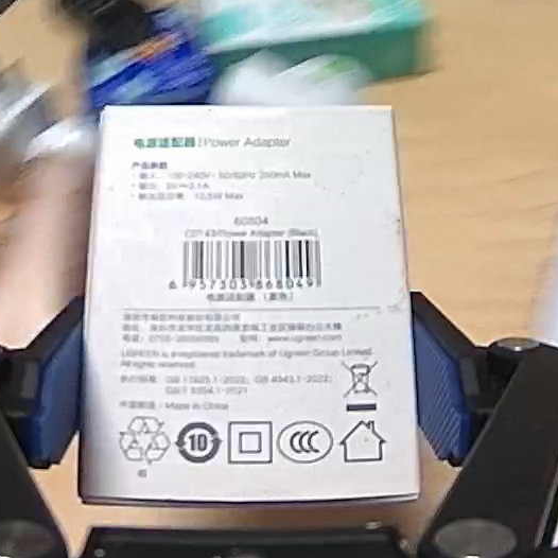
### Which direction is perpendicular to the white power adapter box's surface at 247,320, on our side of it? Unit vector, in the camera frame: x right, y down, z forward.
[0.02, -0.30, -0.95]

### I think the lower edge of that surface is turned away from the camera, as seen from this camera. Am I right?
no

